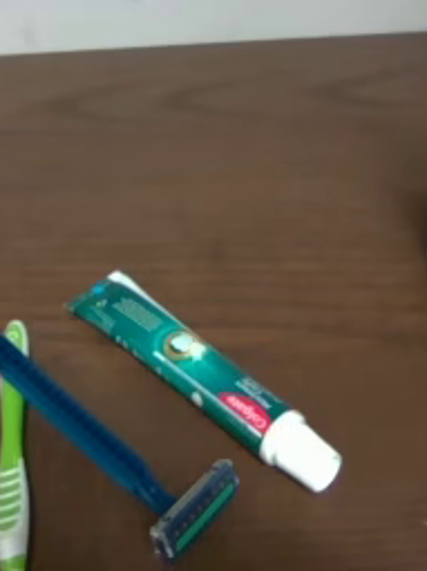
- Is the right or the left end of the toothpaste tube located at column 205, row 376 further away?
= The left end.
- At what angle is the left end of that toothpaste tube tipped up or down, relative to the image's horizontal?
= 38° up.
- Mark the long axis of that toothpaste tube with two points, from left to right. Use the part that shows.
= column 87, row 283 and column 334, row 477
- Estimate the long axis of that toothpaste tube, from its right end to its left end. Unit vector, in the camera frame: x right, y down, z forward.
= [-0.70, -0.46, 0.54]
